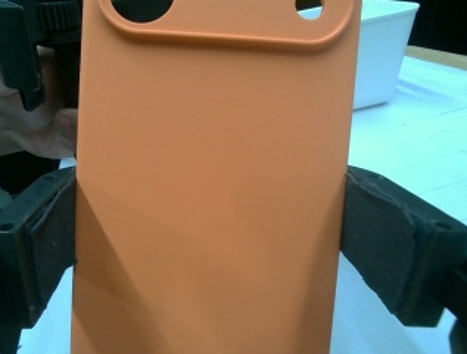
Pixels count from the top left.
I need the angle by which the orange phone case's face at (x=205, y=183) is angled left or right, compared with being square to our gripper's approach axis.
3 deg left.
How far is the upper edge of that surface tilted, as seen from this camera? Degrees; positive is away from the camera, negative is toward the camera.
-7
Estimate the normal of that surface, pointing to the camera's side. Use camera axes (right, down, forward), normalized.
x=0.12, y=0.10, z=-0.99
